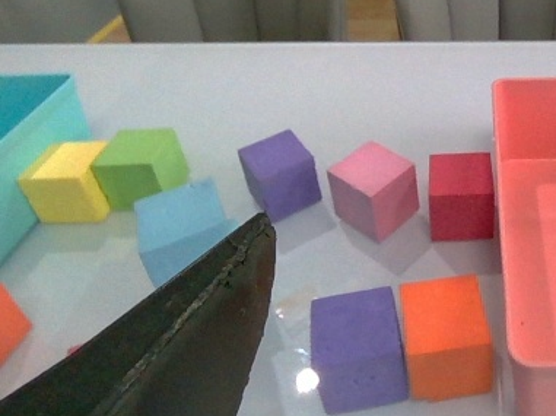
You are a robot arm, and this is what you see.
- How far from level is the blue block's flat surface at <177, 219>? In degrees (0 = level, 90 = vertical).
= 3°
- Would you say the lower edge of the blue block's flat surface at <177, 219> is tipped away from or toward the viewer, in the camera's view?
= Toward
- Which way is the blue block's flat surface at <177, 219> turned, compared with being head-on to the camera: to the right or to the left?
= Left
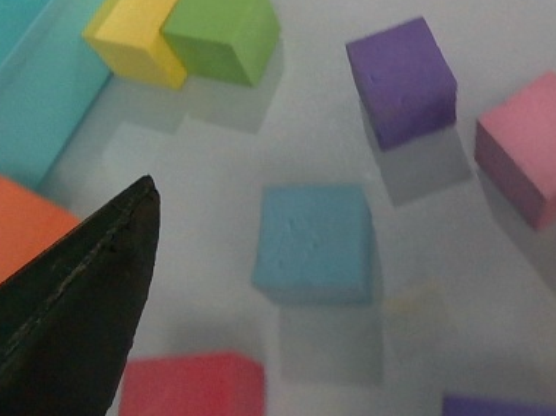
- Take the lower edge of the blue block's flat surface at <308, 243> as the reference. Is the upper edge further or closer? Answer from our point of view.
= Further
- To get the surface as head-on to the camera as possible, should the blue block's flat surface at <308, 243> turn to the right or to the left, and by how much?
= Turn it right by 12°
